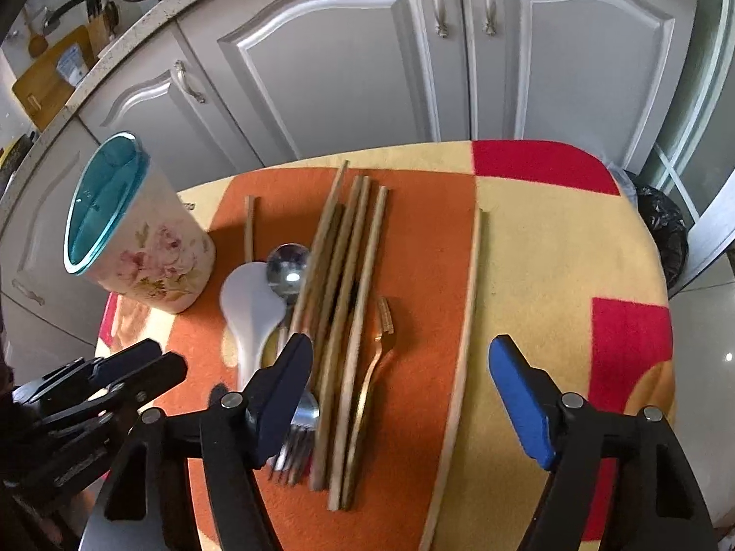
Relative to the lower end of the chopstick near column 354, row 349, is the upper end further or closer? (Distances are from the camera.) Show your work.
Ends: upper column 382, row 186; lower column 331, row 510
Axis, lower to upper (right, down, forward): x=0.16, y=-0.90, z=0.40
Result: further
